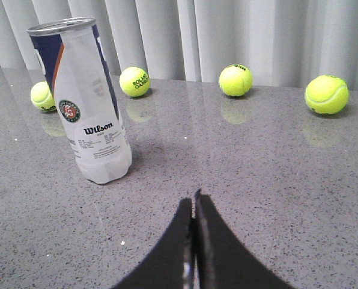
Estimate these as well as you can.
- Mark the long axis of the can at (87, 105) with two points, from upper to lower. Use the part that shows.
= (60, 19) and (110, 181)
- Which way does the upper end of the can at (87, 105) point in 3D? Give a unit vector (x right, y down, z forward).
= [-0.12, -0.83, -0.55]
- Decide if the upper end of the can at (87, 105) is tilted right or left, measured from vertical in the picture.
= Left
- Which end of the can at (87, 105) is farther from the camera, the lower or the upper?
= Lower
